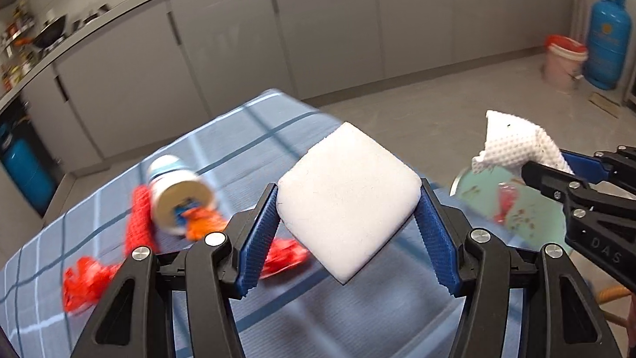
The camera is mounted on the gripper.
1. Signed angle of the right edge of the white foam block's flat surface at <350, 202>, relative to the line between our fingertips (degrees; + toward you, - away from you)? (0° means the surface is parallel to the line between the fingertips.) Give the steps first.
Normal (right, down, forward): [-0.17, -0.44, -0.88]
Line between the fingertips: [1.00, 0.01, -0.08]
Result: 6
